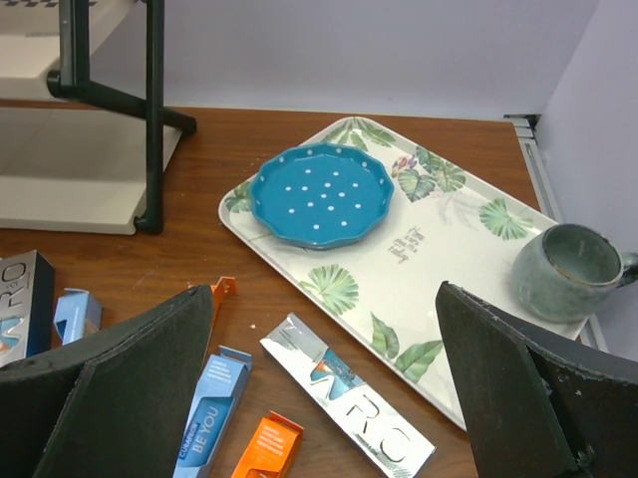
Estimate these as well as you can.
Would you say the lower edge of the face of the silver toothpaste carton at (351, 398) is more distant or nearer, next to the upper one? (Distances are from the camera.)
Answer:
Nearer
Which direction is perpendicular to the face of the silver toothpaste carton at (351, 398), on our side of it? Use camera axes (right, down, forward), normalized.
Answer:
x=-0.02, y=-0.60, z=-0.80
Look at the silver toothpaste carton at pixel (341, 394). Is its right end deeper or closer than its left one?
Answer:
Closer
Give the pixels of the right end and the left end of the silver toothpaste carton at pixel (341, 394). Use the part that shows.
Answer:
(418, 470) and (273, 326)
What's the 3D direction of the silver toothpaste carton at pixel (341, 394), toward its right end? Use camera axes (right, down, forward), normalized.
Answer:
x=0.70, y=0.56, z=-0.45
